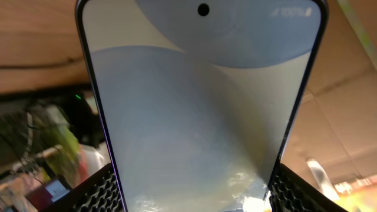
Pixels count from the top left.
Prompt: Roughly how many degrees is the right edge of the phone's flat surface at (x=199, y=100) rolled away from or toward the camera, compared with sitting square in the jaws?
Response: 0°

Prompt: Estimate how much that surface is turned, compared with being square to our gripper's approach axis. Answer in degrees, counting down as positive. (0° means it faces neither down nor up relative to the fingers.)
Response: 2

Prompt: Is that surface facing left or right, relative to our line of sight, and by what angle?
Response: right by 3°

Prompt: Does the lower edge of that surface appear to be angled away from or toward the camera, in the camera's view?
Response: away

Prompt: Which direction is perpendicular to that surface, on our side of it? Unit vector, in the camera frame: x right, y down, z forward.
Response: (-0.01, 0.48, -0.88)

